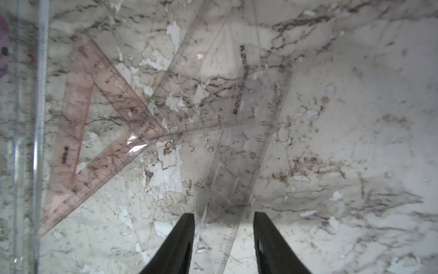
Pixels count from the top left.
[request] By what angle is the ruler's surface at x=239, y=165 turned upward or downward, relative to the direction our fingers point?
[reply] 15 degrees up.
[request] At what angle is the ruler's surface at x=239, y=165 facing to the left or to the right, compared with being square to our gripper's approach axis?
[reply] 1 degree right.
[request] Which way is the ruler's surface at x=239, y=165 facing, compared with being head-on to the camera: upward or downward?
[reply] Down.
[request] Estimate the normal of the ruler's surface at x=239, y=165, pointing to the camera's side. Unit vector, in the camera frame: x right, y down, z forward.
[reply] [0.00, 0.21, -0.98]
